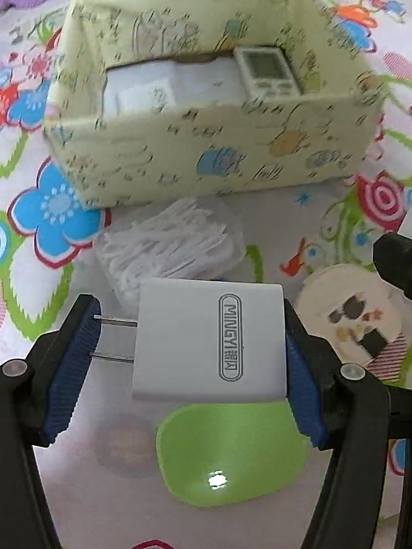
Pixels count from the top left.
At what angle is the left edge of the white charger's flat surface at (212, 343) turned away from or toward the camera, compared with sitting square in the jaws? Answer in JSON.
{"direction": "toward", "degrees": 1}
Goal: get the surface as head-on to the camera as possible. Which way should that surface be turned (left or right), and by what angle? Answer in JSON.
{"turn": "left", "degrees": 7}
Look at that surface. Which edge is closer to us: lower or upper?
the lower edge
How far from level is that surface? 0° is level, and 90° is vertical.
11°
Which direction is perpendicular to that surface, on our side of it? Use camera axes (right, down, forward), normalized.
(0.10, -0.42, -0.90)
